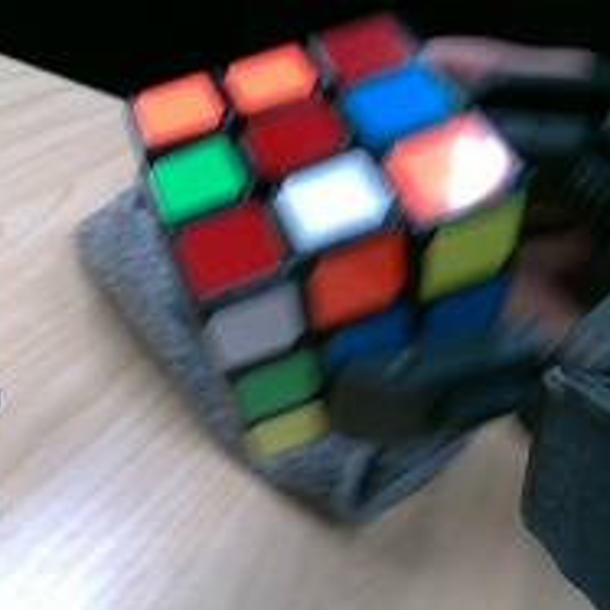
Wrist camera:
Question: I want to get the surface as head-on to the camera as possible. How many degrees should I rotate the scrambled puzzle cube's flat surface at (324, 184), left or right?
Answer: Turn it 1° left.

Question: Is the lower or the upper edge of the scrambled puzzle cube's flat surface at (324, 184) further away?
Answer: The upper edge.

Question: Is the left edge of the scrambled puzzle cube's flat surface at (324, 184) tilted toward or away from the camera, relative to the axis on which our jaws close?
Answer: Away from the camera.

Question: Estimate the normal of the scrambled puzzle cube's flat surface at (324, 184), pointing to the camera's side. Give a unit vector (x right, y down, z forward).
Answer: x=0.00, y=-0.56, z=-0.83

